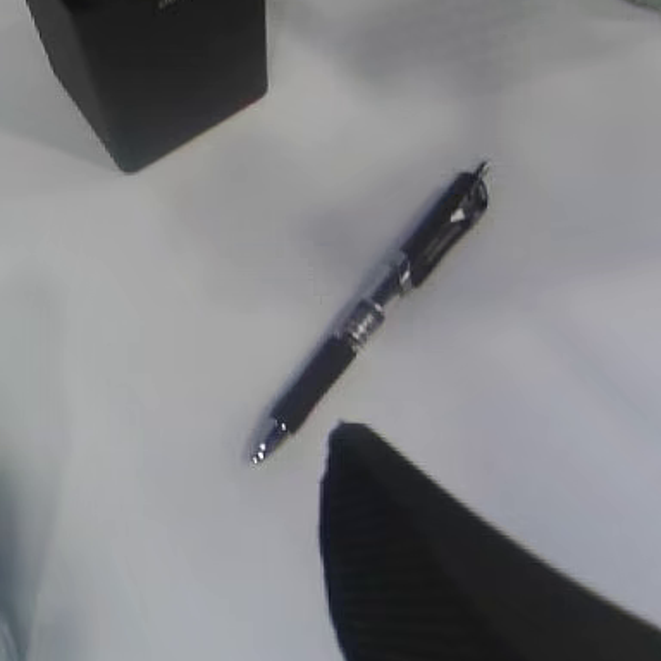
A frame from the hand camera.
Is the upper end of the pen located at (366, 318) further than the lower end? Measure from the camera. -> Yep.
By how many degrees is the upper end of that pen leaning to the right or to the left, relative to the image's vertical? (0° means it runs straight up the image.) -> 40 degrees right.
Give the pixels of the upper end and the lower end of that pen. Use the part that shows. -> (492, 168) and (249, 460)
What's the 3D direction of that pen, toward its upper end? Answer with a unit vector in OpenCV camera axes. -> (0.60, -0.74, 0.31)
